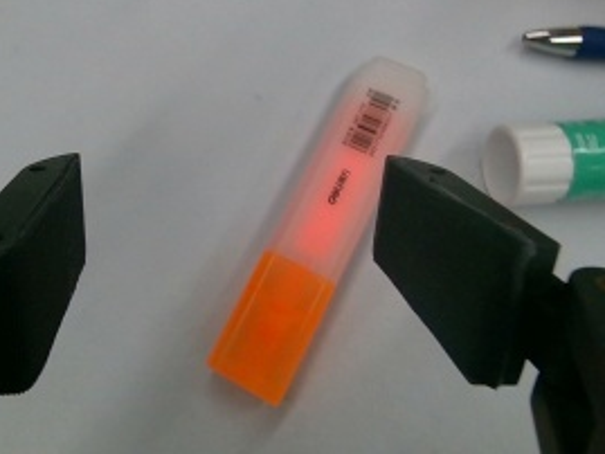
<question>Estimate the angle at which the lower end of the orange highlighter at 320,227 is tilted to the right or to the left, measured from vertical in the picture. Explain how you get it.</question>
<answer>Ends: lower 241,387; upper 399,63
Result: 26° left</answer>
